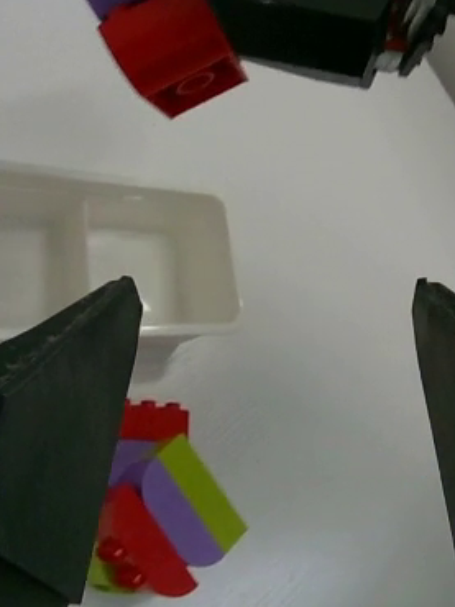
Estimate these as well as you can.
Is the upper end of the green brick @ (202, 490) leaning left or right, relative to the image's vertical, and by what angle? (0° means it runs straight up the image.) 36 degrees left
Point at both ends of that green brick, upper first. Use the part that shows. (167, 443) and (238, 540)
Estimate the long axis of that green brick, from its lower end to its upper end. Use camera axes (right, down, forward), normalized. [-0.59, -0.81, -0.05]
